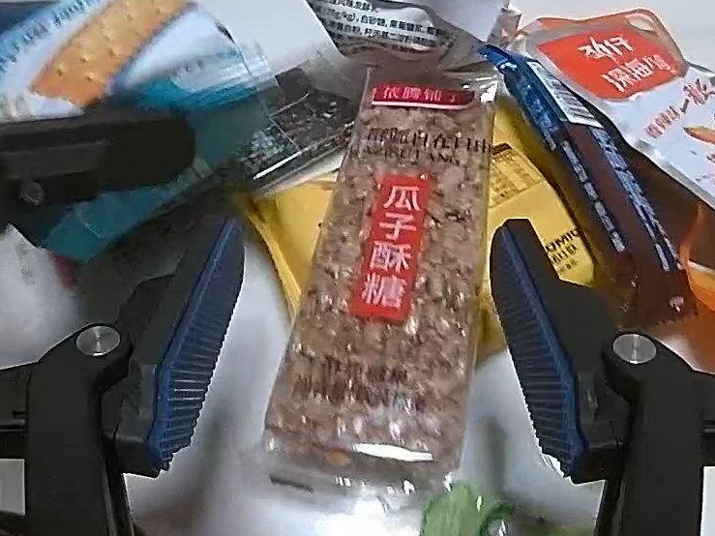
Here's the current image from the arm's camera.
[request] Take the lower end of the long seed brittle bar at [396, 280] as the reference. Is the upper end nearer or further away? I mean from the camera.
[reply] further away
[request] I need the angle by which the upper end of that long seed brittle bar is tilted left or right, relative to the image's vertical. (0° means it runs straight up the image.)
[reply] 10 degrees right
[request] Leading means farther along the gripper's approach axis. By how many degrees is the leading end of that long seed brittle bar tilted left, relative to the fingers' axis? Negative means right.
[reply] -12
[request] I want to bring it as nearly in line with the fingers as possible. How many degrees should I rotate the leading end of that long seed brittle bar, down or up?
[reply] turn it 25 degrees down
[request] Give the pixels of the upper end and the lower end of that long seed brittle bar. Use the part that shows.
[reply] [432, 63] and [354, 494]
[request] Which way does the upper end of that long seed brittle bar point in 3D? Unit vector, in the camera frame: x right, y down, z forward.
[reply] x=0.19, y=-0.83, z=0.52
